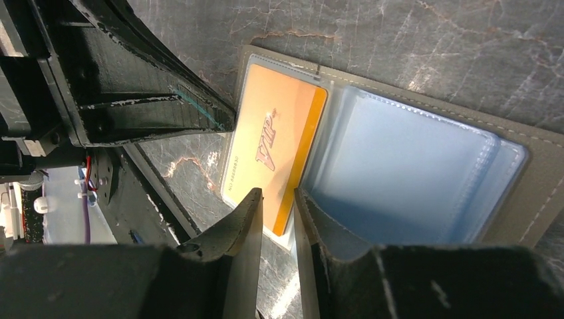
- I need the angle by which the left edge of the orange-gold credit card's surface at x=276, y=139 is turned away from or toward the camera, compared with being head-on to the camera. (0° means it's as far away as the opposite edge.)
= 41 degrees away
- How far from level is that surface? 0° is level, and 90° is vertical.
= 2 degrees
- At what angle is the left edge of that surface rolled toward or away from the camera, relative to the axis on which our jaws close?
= 40 degrees away
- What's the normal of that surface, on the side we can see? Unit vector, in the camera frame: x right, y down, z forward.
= [-0.64, 0.10, -0.76]
